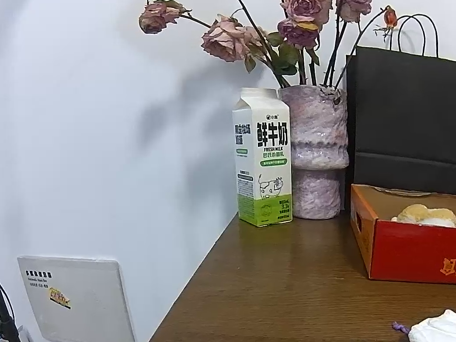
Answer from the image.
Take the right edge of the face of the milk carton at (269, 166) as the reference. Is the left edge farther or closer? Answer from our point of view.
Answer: closer
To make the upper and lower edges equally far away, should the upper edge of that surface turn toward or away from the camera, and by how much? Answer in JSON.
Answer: {"turn": "away", "degrees": 6}
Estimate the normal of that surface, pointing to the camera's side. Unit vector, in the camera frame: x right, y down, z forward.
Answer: x=0.40, y=0.09, z=-0.91
